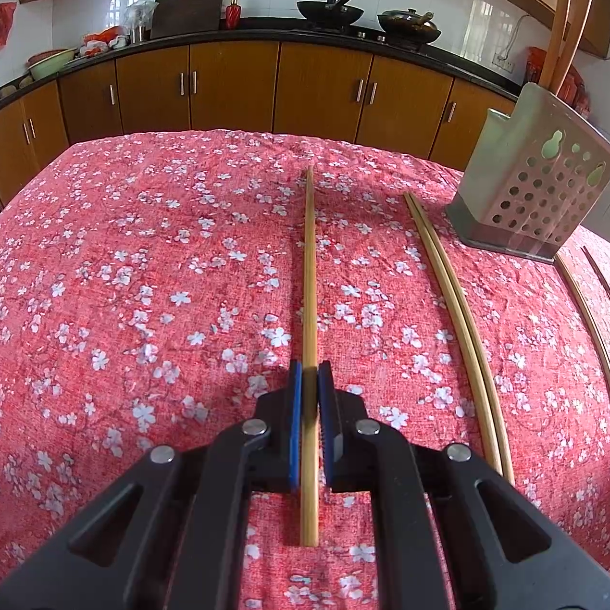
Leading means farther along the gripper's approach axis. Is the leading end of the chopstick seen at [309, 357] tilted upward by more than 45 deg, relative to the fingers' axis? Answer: no
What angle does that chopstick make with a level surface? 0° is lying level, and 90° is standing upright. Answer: 0 deg
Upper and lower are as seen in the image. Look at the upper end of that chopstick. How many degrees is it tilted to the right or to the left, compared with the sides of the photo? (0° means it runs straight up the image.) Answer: 0 deg
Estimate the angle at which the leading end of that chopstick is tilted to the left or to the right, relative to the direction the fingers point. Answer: 1 deg right
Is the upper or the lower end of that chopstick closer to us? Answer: lower
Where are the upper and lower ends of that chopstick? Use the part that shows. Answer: [309, 165] and [309, 546]
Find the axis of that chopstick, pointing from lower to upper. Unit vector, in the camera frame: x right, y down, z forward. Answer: (0.01, -0.79, 0.61)
